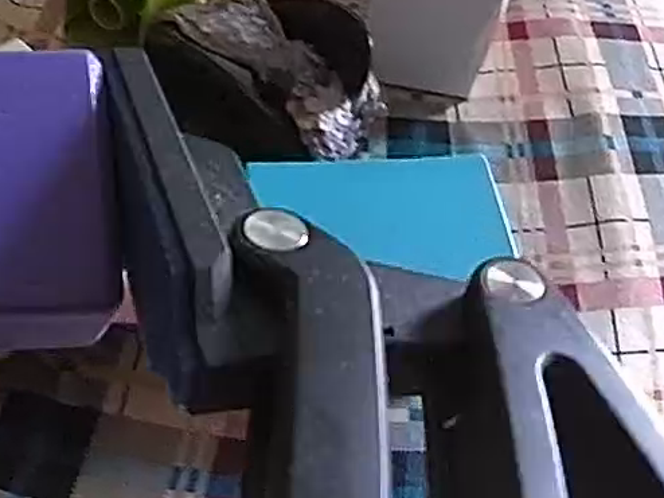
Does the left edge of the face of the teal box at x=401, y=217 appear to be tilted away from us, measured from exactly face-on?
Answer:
No.
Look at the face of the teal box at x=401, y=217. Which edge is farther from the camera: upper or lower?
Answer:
Upper.
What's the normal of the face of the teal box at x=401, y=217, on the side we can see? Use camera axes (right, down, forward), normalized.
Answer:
x=0.25, y=-0.54, z=-0.80
